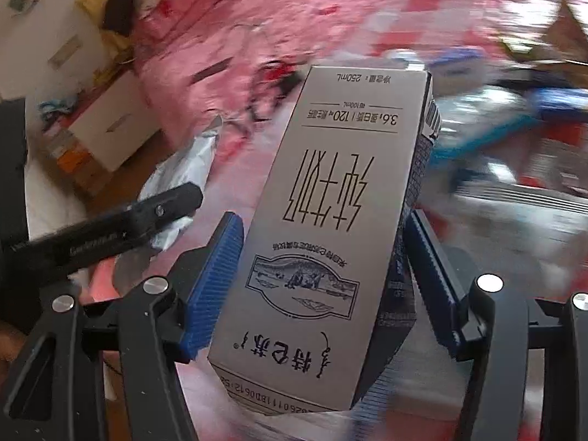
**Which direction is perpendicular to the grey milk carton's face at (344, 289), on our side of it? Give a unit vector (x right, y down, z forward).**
[-0.37, -0.29, -0.88]

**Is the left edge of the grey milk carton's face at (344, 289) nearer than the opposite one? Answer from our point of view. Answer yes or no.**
No.

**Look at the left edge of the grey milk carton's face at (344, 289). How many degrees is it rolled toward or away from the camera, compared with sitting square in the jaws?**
17° away.

